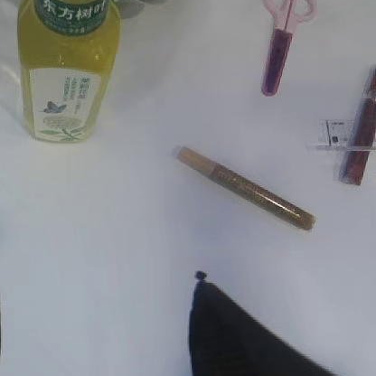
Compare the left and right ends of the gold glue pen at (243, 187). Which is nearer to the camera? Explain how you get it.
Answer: Ends: right (313, 226); left (179, 151)
Axis, left to right (right, down, forward): (0.85, 0.50, 0.15)
Result: The left end
